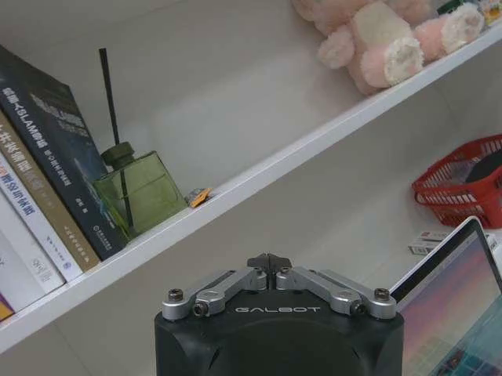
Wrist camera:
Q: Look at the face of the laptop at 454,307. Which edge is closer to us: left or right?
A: Left.
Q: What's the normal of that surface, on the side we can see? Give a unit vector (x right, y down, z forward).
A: [0.34, -0.04, -0.94]
